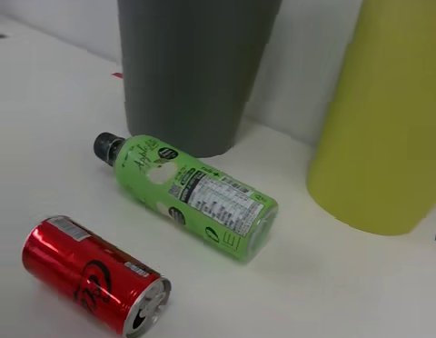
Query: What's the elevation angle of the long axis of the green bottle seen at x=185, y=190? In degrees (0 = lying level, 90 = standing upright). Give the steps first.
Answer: Ends: left x=96, y=139; right x=267, y=237
Axis, right to left (right, down, forward): (-0.81, -0.42, 0.41)
Up: (0.19, -0.85, -0.48)
Result: 0°
